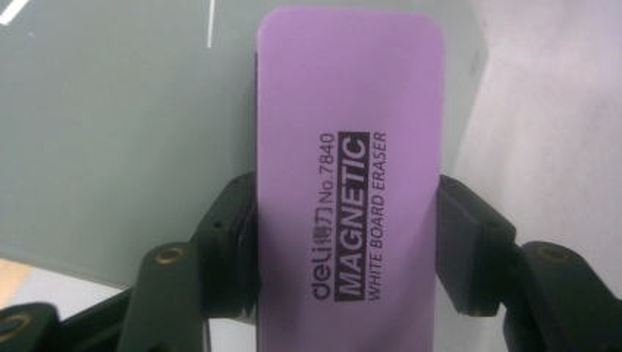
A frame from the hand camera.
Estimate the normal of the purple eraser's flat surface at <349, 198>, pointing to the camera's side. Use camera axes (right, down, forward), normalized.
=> [0.07, 0.05, -1.00]
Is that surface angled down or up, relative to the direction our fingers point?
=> Up
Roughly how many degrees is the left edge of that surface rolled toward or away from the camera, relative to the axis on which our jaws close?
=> Toward the camera by 4 degrees
